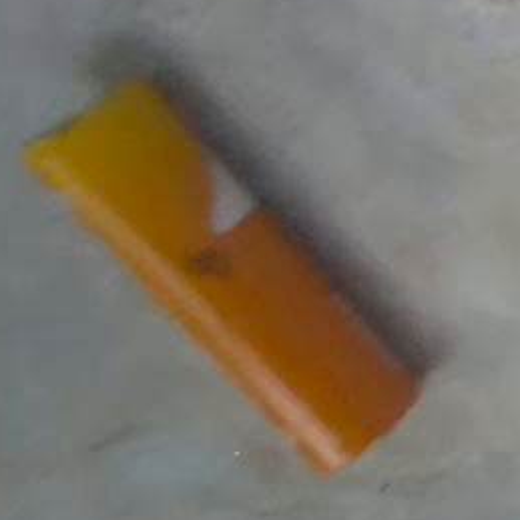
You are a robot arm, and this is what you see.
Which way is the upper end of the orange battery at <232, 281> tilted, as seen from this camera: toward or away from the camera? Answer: toward the camera
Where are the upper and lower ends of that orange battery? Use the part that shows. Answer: <78, 114> and <377, 439>
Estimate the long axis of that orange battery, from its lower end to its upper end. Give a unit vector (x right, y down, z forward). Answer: [-0.61, -0.77, -0.16]
